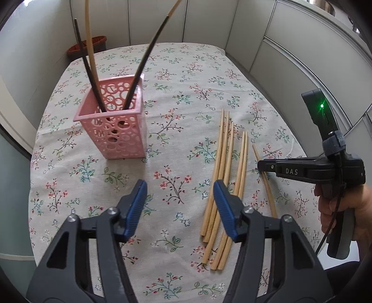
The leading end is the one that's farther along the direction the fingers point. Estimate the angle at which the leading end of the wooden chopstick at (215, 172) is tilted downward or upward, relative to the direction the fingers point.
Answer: Upward by 42 degrees.
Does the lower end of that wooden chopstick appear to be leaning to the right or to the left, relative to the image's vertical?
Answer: To the left.
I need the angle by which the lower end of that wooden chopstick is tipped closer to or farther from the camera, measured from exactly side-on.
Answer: Closer to the camera by 31 degrees.
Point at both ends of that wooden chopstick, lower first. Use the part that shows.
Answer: (201, 235) and (223, 108)
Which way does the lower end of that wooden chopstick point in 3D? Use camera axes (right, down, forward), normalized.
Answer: x=-0.24, y=0.83, z=-0.51
